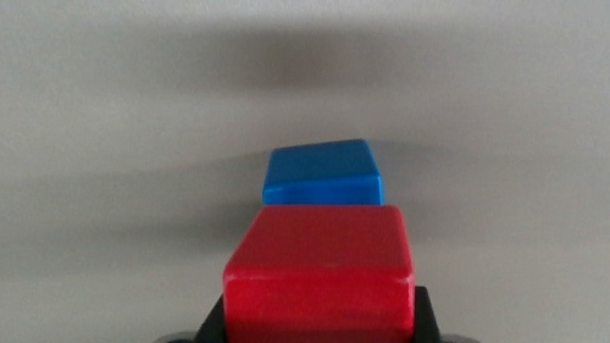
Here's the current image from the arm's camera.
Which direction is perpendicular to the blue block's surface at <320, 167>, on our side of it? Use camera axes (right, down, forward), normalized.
(-0.10, -0.90, -0.41)
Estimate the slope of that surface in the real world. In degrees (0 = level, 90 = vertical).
87°
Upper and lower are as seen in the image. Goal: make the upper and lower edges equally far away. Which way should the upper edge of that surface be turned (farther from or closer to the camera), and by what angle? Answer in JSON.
{"turn": "closer", "degrees": 66}
